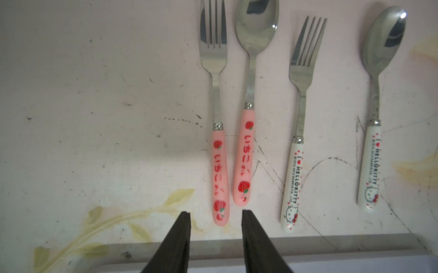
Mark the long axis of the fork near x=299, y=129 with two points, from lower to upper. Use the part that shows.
x=288, y=233 and x=310, y=15

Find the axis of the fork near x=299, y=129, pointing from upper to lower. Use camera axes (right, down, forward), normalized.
(-0.10, 0.99, 0.03)

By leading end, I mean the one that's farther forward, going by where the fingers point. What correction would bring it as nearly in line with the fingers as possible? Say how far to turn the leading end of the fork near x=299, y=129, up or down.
Turn it 64 degrees down.

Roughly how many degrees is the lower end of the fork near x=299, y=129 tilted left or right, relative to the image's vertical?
6 degrees left.

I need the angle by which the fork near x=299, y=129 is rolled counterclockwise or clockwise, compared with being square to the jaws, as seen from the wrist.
6 degrees clockwise.

